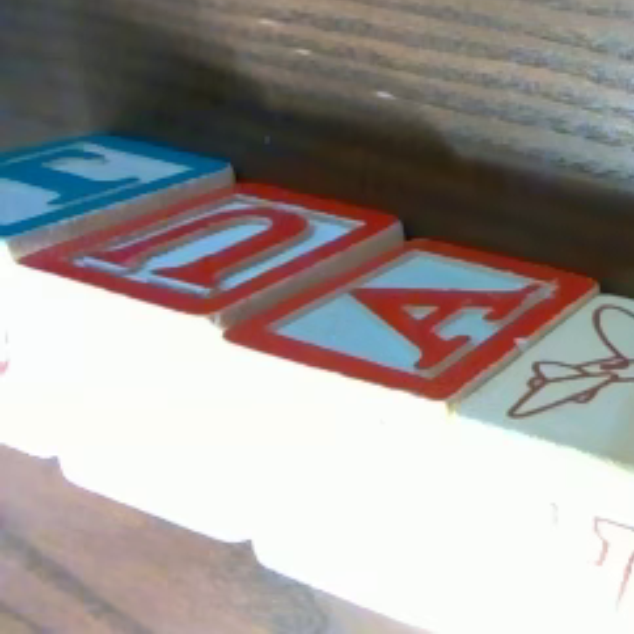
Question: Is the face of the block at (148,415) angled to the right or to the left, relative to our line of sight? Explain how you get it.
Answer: Normal (right, down, forward): (-0.71, 0.37, -0.60)
Result: Left.

